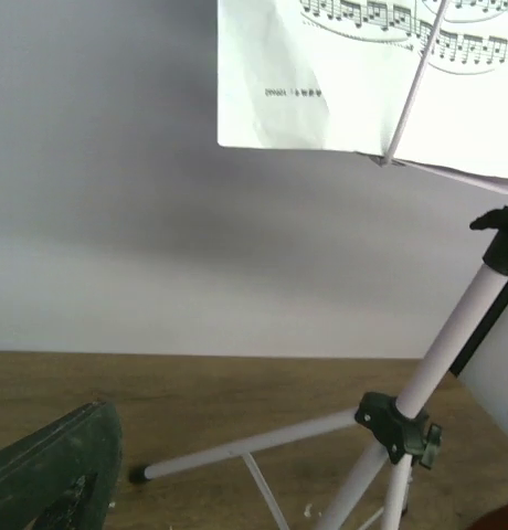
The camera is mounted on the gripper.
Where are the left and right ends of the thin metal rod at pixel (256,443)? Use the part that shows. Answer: (144,473) and (358,415)
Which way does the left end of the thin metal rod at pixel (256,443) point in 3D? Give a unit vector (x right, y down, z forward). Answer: (-0.73, 0.39, 0.56)
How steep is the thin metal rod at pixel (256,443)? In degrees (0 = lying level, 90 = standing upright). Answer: 54°
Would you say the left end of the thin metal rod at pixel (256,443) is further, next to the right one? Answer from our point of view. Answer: yes
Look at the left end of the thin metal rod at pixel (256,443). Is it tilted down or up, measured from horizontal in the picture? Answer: down
